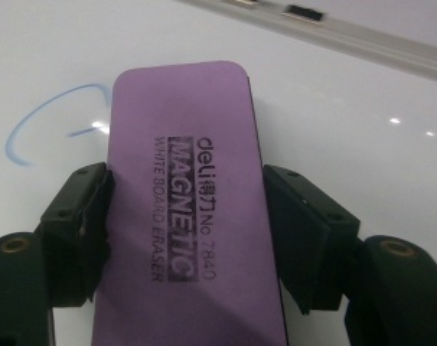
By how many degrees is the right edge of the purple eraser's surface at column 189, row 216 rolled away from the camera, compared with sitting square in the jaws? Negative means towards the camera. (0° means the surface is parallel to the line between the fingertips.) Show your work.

Normal (right, down, forward): x=0.08, y=-0.37, z=-0.93
Line between the fingertips: x=0.98, y=0.01, z=0.21
Result: -7

